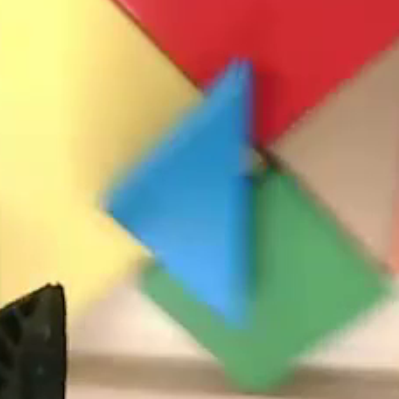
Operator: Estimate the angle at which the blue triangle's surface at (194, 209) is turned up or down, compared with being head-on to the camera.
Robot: 25 degrees down
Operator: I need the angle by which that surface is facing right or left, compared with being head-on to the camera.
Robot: 2 degrees left
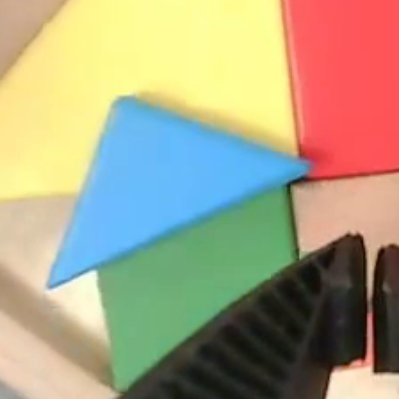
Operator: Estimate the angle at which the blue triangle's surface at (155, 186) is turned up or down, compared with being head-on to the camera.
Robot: 8 degrees down
